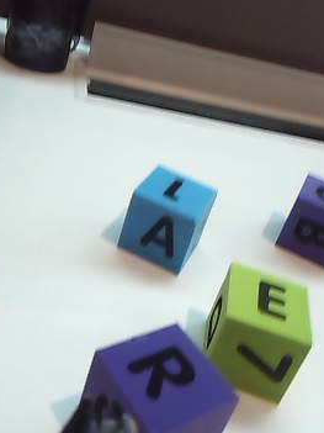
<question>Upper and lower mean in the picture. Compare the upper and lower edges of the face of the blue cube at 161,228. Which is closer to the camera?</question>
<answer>upper</answer>
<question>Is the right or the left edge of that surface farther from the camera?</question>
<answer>left</answer>
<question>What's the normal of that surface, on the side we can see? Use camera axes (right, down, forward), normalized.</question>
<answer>[-0.34, 0.42, -0.84]</answer>
